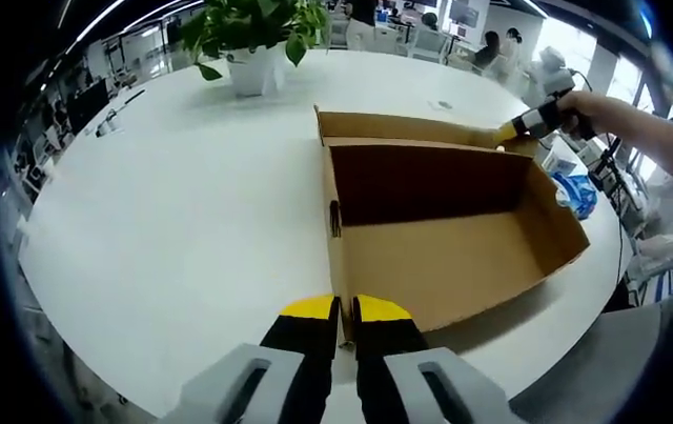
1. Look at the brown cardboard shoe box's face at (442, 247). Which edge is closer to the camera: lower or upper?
lower
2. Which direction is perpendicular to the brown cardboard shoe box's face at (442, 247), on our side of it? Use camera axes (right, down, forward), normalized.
(0.04, -0.61, -0.79)
